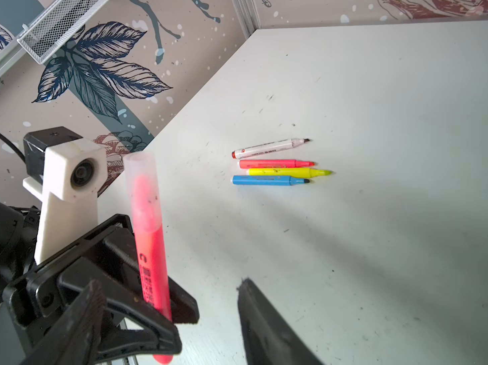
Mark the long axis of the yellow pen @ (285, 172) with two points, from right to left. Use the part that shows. (331, 173) and (246, 171)
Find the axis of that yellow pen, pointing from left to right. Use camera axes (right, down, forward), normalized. (0.94, 0.04, -0.33)
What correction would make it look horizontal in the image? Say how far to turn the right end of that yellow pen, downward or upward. turn it 1° up
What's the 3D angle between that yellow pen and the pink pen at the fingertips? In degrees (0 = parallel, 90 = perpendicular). 81°
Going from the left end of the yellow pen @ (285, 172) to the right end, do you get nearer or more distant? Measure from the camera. nearer
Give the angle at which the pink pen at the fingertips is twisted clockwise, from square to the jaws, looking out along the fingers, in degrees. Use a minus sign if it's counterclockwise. -5
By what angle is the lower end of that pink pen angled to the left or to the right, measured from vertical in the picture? 7° right
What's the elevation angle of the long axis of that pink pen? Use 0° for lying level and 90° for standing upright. 53°
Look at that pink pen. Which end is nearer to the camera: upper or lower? upper
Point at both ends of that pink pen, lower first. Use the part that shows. (160, 323) and (138, 152)
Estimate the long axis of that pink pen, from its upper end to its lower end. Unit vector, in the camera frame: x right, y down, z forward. (-0.04, 0.90, 0.43)
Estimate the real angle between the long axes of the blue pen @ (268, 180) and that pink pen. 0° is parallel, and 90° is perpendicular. 79°
